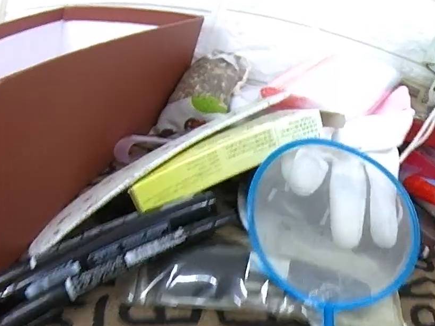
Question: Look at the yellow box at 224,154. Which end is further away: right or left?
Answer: right

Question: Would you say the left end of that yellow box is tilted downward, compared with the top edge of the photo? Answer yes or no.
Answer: yes

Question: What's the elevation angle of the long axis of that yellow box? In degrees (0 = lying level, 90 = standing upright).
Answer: 23 degrees

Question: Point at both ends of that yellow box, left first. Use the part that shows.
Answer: 133,203 and 320,114

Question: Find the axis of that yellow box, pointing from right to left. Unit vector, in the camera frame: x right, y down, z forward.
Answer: x=-0.88, y=0.42, z=-0.23

